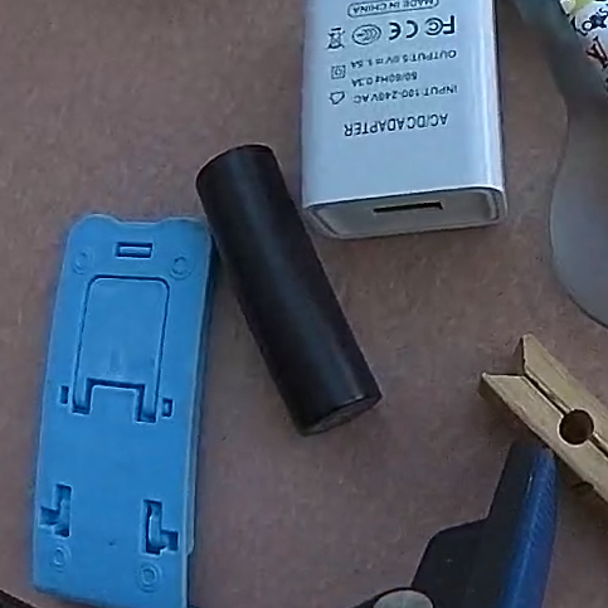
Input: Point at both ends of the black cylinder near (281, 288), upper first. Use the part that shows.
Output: (228, 150) and (342, 424)
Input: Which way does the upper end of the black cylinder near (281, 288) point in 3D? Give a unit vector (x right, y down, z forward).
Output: (-0.39, -0.89, 0.24)
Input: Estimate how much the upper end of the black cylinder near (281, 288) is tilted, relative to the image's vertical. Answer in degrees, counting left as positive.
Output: 23
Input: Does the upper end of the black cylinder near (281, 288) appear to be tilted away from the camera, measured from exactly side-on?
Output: Yes
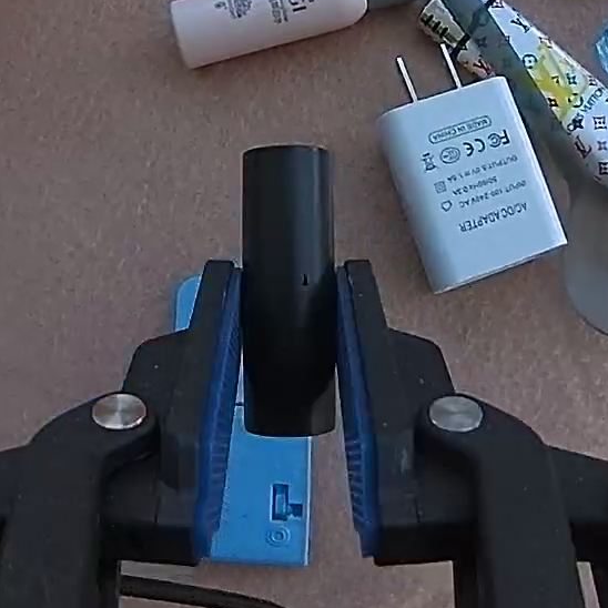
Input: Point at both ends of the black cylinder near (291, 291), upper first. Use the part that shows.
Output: (295, 145) and (286, 435)
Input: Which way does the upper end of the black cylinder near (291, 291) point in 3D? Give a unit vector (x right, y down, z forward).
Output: (0.03, -1.00, -0.10)
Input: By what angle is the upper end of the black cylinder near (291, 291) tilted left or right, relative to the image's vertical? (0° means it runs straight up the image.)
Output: 2 degrees right
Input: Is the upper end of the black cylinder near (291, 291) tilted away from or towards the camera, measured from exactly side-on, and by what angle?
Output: 5 degrees towards the camera
